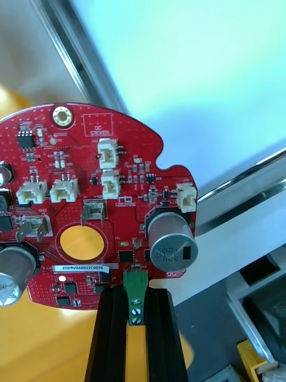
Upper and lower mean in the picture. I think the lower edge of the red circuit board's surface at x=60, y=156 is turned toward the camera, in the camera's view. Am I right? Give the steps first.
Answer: Normal (right, down, forward): [0.06, 0.41, -0.91]
Result: no
